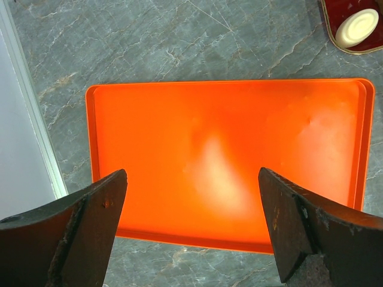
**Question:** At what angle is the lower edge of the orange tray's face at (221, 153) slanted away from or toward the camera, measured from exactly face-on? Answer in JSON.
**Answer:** {"direction": "away", "degrees": 12}

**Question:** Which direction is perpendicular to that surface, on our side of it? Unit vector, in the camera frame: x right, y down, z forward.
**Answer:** (-0.21, 0.16, -0.96)

